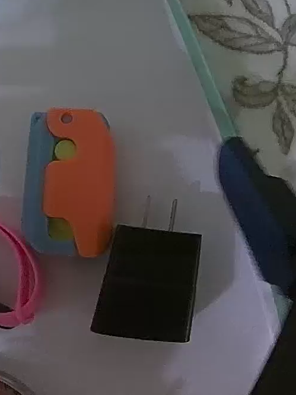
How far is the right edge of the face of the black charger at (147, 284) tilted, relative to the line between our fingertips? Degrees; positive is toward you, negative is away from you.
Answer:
2
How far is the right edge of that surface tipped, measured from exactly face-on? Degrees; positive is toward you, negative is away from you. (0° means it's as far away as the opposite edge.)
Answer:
-5
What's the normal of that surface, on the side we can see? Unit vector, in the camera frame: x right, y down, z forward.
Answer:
[0.08, -0.10, -0.99]
